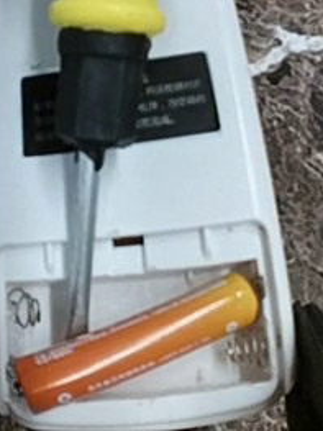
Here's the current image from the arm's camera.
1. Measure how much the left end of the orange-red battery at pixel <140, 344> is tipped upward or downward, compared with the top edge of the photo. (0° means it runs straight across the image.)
down by 24 degrees
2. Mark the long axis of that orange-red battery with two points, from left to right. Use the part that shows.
<21, 392> and <254, 289>
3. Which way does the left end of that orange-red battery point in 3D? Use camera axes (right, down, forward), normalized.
(-0.90, 0.42, -0.13)
